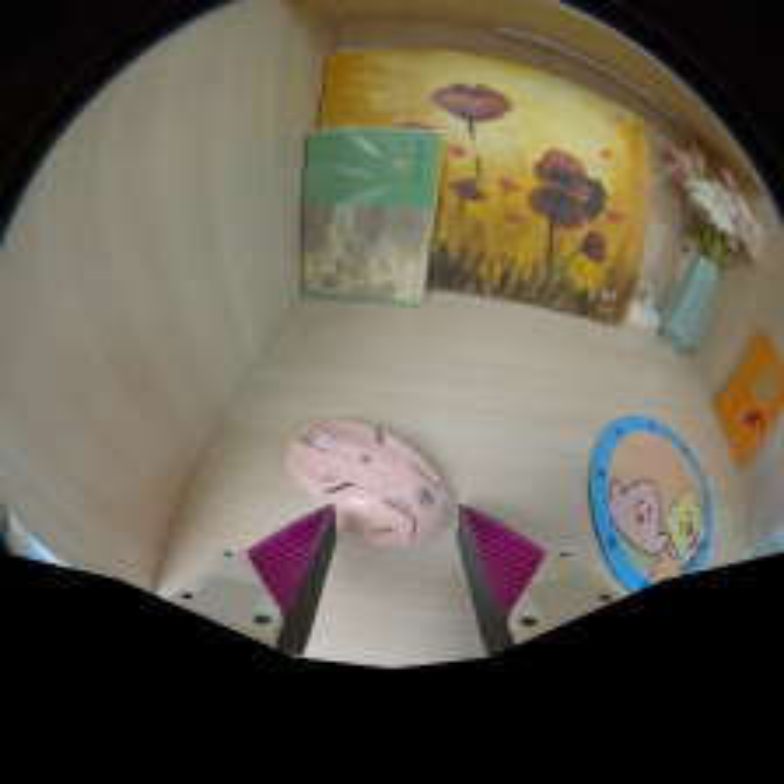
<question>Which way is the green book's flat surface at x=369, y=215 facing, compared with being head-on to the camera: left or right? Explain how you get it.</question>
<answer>Normal (right, down, forward): (-0.15, 0.55, -0.82)
Result: Left.</answer>
